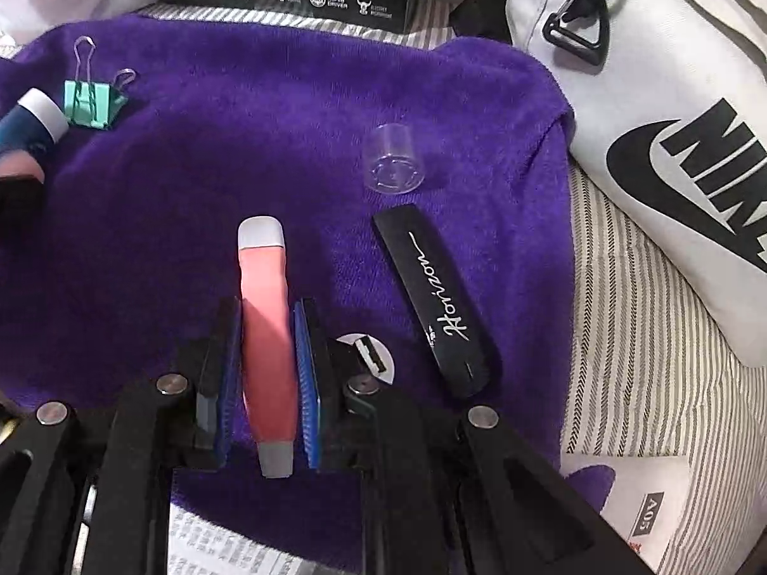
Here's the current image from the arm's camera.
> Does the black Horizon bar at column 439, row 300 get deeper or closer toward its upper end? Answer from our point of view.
deeper
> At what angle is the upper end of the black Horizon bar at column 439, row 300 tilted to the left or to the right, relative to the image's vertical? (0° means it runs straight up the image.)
to the left by 24 degrees
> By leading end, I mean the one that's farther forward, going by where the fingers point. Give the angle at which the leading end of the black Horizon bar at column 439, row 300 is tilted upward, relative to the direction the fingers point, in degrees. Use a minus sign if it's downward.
39
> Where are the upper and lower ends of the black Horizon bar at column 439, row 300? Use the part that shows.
column 393, row 204 and column 479, row 397
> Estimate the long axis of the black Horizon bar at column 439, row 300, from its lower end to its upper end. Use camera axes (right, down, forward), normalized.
x=-0.37, y=-0.87, z=0.31
